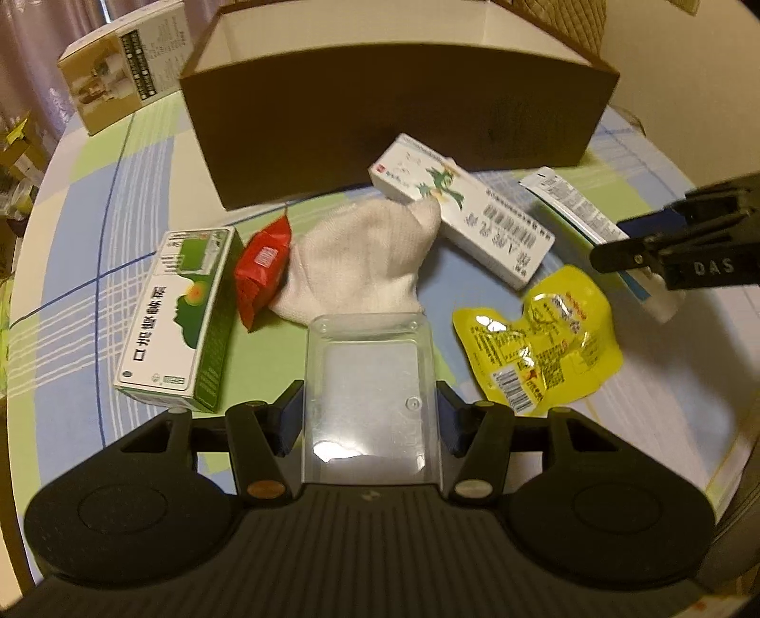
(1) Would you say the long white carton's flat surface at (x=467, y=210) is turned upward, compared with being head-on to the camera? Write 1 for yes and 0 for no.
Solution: 1
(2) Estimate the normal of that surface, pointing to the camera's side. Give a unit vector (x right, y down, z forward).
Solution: (-0.11, -0.13, -0.99)
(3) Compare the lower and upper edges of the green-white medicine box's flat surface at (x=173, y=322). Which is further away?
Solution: the upper edge
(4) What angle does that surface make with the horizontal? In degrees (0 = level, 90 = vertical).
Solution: 2 deg
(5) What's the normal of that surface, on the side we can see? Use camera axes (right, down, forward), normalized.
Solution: (0.05, -0.50, -0.86)
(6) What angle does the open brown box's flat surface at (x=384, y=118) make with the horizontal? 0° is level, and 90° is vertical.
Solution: 89 deg
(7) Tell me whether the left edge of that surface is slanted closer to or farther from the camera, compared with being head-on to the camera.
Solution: closer to the camera
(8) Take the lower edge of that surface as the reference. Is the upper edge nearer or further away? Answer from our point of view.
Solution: nearer
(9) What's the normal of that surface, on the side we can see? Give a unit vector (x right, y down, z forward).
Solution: (0.25, 0.86, -0.44)
